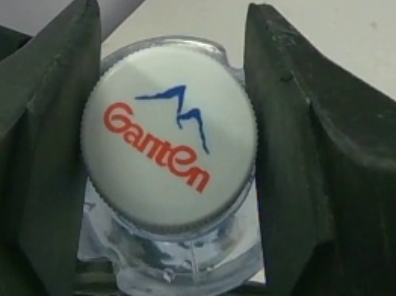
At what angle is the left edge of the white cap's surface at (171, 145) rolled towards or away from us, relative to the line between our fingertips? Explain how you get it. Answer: Normal (right, down, forward): (0.01, -0.07, -1.00)
Line between the fingertips: (1.00, 0.00, 0.03)
Result: 1° away from us.
